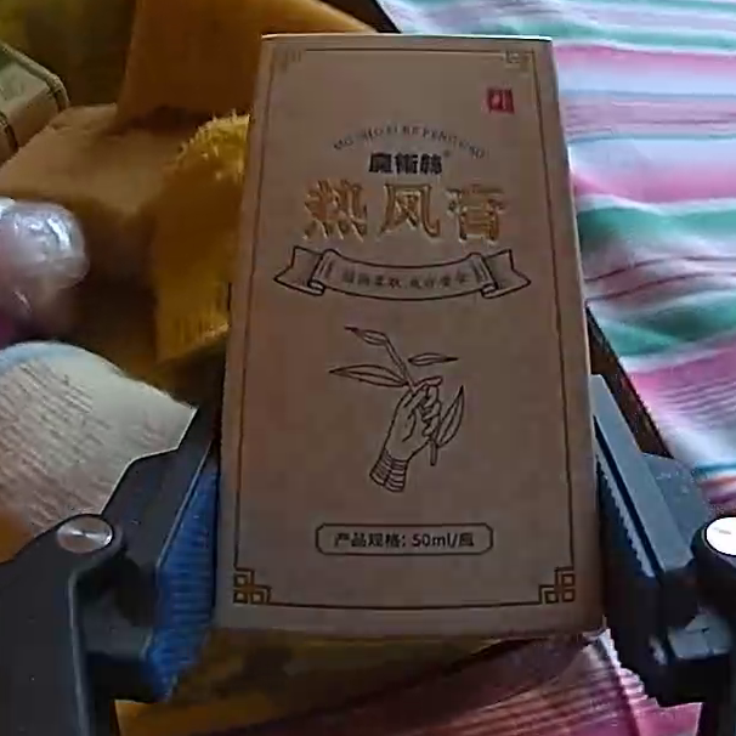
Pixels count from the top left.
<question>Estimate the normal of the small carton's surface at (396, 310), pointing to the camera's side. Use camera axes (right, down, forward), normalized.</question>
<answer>x=-0.03, y=-0.22, z=-0.97</answer>
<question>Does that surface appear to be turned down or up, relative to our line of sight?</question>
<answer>up</answer>
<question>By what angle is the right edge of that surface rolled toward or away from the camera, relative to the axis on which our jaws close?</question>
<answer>0 degrees</answer>
